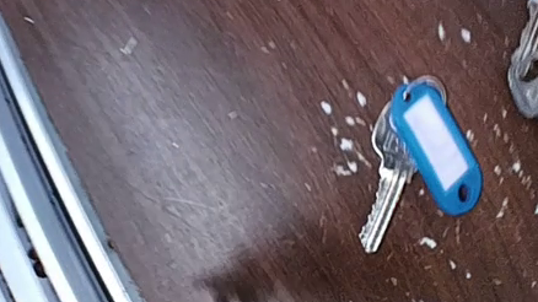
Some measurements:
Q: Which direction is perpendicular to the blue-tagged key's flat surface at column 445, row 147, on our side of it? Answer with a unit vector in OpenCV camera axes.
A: x=0.09, y=-0.09, z=-0.99
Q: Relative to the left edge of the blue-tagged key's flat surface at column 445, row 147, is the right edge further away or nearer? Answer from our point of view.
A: Further away
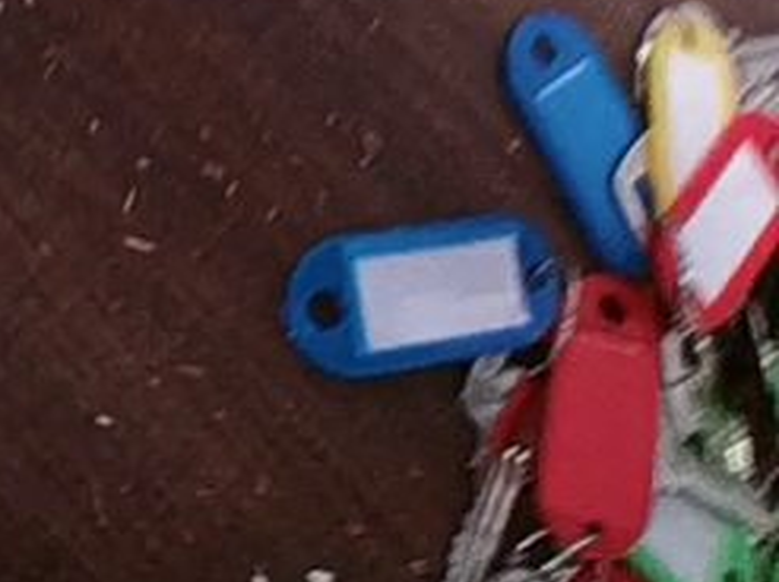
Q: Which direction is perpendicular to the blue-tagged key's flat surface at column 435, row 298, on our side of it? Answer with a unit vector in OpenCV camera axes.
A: x=0.38, y=-0.20, z=-0.90
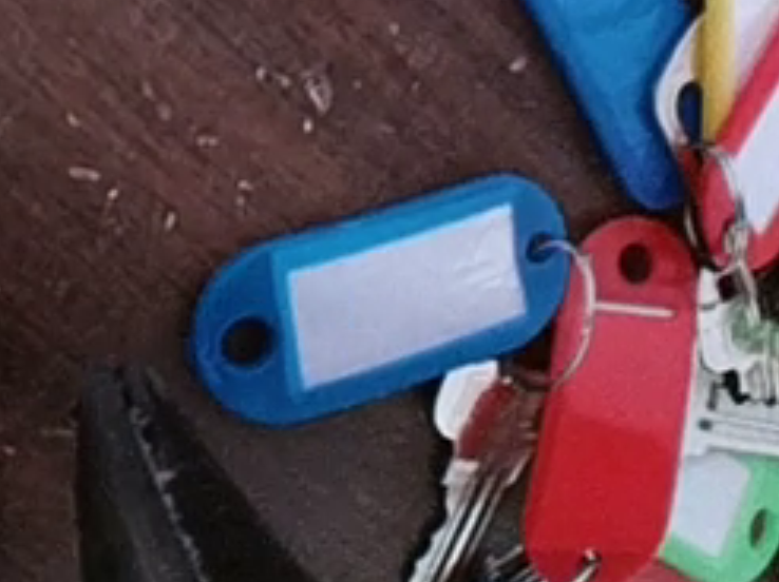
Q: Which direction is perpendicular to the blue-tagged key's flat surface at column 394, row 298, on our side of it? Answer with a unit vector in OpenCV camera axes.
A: x=0.40, y=0.18, z=-0.90
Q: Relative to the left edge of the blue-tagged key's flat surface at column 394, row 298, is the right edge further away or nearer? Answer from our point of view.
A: Further away
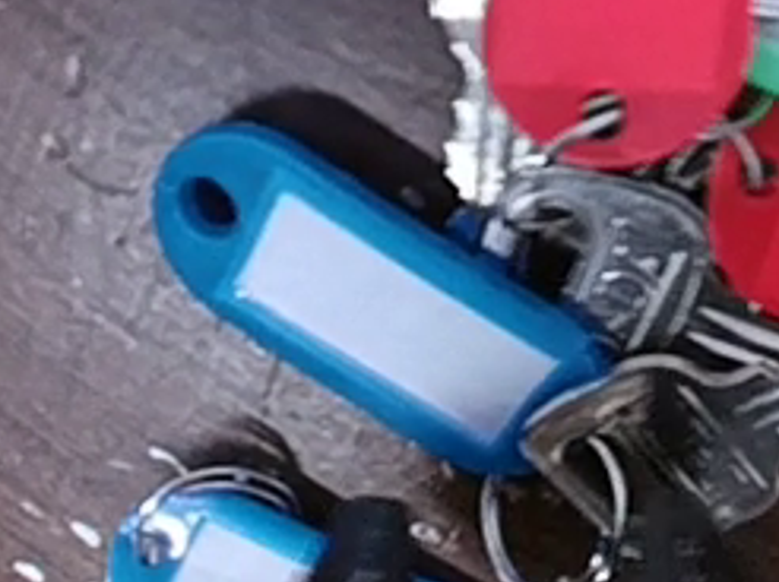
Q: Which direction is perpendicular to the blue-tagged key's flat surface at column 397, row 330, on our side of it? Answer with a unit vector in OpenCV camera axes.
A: x=-0.27, y=0.45, z=-0.85
